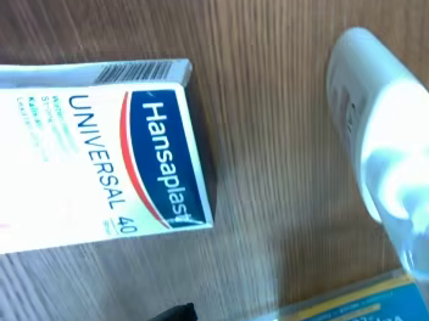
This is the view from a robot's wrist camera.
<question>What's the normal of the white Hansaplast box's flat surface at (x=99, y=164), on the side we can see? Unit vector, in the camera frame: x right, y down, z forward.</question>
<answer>(-0.09, 0.48, -0.87)</answer>
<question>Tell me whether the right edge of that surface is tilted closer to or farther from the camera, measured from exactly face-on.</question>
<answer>Closer.</answer>
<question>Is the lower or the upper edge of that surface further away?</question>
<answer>Lower.</answer>
